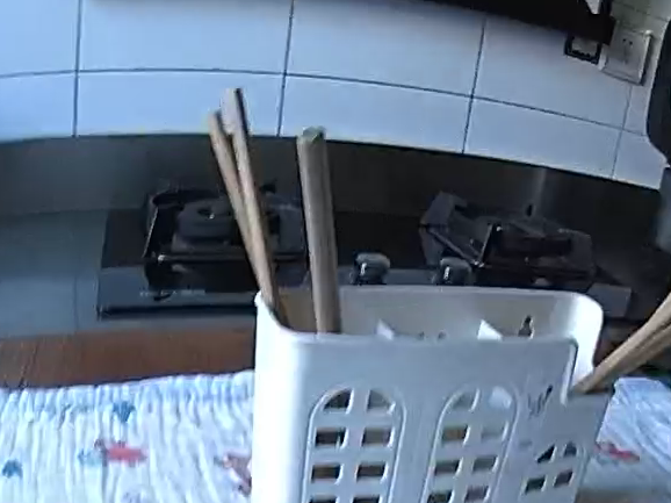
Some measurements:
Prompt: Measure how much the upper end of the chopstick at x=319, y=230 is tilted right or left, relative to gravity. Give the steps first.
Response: Ends: upper x=310, y=128; lower x=328, y=333
Axis, lower to upper (right, down, forward): (-0.05, -0.78, -0.63)
Up: (0.10, -0.96, -0.27)
Result: Left by 9°.

